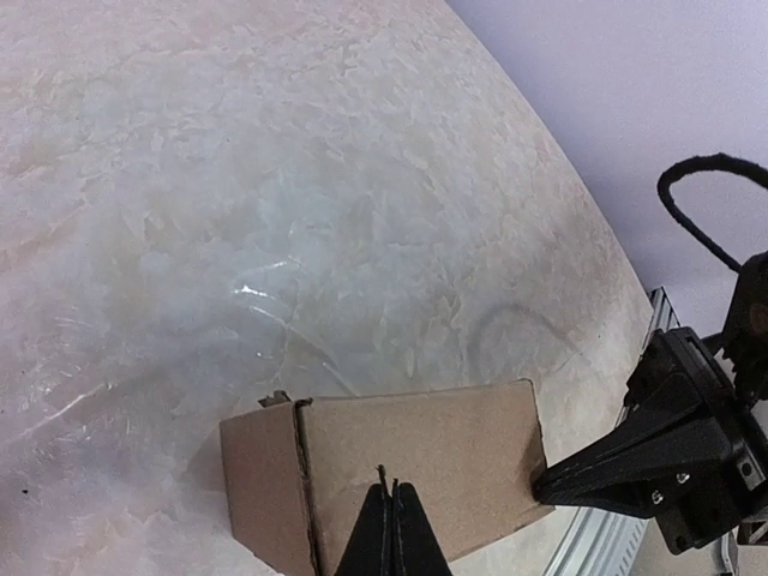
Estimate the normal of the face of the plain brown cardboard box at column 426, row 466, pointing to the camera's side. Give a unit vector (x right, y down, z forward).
[0.54, -0.33, -0.78]
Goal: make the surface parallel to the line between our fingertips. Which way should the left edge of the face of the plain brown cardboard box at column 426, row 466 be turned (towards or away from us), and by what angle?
Turn it away from us by 33 deg
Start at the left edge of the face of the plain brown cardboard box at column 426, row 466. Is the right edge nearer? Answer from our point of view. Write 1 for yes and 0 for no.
0
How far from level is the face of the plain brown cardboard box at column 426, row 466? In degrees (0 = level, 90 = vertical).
1 deg
